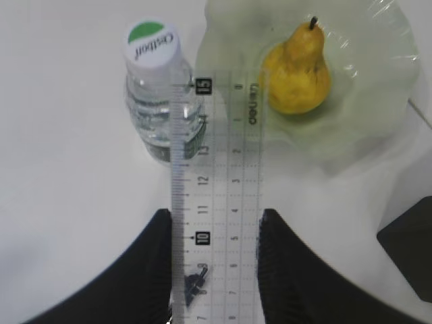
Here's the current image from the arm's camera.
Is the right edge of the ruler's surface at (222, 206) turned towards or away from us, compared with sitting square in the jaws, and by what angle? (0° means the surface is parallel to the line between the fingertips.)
Away from us by 1°
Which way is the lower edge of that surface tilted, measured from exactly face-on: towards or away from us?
Away from us
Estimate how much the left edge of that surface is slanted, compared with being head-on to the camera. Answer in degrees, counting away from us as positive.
-4
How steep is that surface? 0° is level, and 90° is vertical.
27°
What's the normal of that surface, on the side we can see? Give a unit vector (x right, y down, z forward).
x=0.04, y=0.24, z=-0.97
